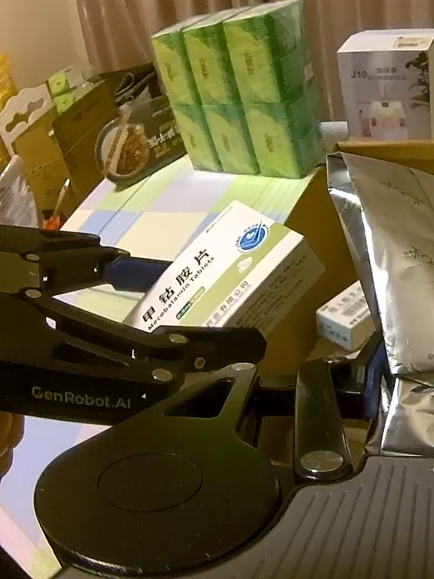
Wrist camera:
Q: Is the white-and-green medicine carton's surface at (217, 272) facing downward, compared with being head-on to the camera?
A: No
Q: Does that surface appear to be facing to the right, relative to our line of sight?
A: No
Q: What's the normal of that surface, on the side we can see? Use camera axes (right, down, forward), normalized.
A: (-0.58, -0.56, -0.59)
